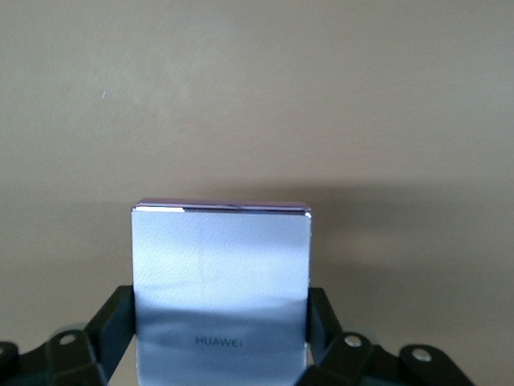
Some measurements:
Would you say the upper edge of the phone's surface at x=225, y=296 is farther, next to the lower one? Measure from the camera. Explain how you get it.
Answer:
Normal (right, down, forward): [-0.02, 0.14, -0.99]
Result: no
